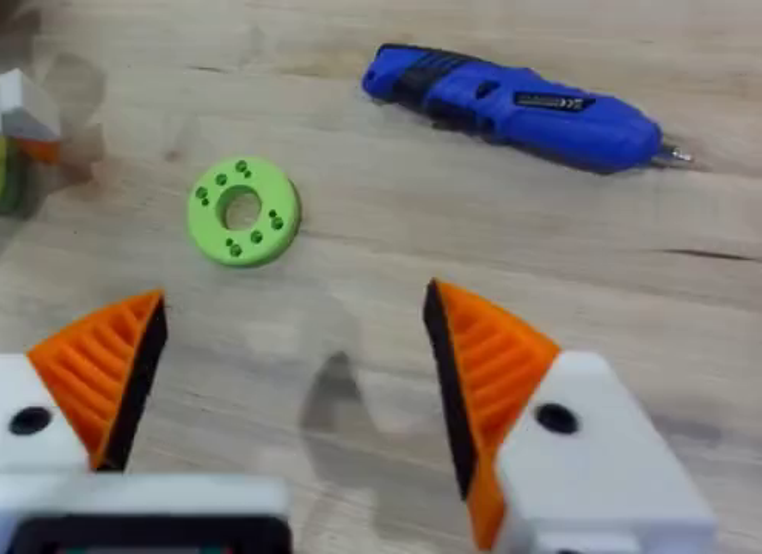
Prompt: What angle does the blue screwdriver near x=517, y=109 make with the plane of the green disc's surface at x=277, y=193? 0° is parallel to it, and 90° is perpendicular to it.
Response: 2 deg

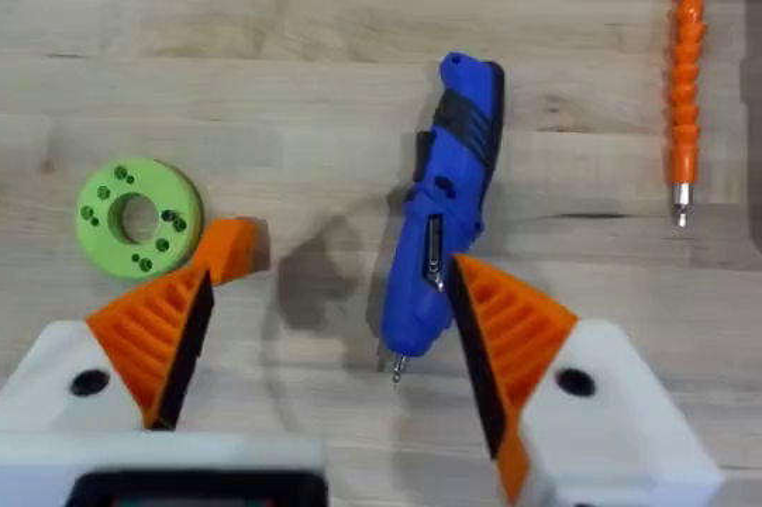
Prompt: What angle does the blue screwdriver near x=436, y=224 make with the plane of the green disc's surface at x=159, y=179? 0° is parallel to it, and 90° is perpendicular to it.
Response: 3 deg

